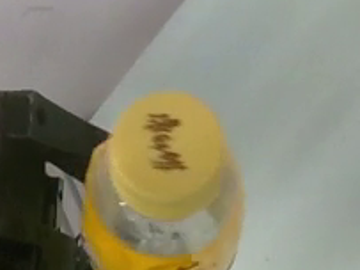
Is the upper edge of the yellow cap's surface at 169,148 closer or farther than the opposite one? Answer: farther
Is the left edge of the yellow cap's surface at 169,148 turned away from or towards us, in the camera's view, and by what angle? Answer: 6° away
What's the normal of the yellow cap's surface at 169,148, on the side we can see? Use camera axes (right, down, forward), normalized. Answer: [-0.08, -0.31, -0.95]
